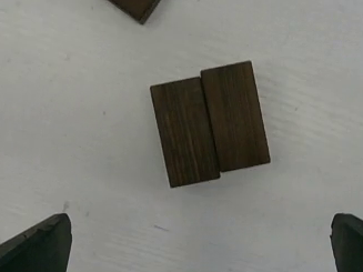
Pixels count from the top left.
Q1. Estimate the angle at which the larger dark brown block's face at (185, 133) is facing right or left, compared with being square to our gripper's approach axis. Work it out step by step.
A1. Normal (right, down, forward): x=-0.10, y=0.02, z=-0.99
Fingers: x=0.04, y=-0.73, z=0.68
Result: 3° left

